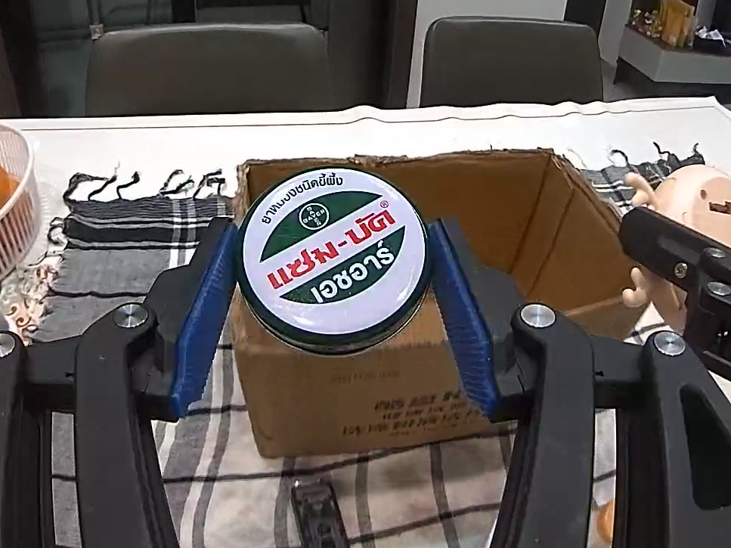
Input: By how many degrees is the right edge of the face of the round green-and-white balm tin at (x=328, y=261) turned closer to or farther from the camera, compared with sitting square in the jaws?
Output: 4° closer to the camera
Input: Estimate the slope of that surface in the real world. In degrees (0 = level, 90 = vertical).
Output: 24°
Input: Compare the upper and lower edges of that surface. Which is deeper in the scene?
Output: The upper edge
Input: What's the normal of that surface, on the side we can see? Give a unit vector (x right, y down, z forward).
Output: (0.01, -0.31, -0.95)
